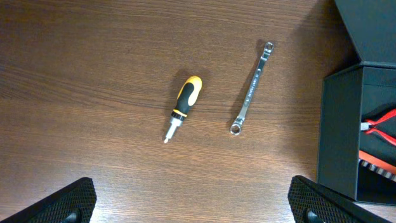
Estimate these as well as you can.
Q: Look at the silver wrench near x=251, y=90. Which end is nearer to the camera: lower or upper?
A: The lower end
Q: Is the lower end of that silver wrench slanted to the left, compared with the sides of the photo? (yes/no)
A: Yes
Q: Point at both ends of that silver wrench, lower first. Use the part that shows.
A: x=234, y=134 and x=269, y=42
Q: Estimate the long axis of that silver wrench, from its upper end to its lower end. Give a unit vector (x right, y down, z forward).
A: [-0.38, 0.92, -0.11]
